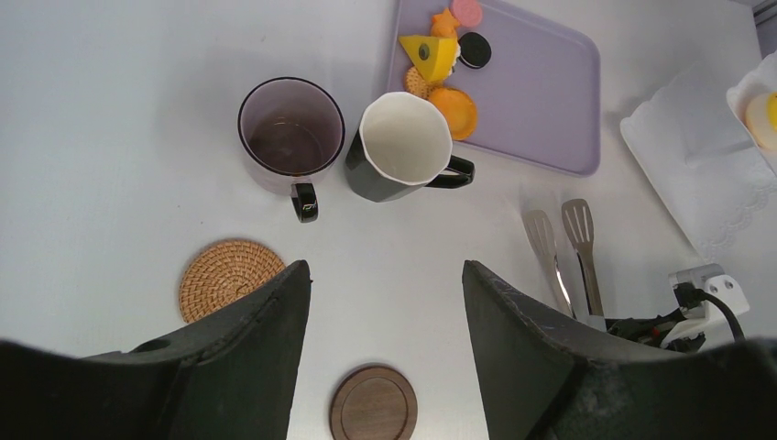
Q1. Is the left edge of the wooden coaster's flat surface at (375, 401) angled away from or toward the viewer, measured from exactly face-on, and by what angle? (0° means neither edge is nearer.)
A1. Toward by 16 degrees

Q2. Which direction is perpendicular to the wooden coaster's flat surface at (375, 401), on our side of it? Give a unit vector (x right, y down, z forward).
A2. (0.30, -0.19, -0.94)

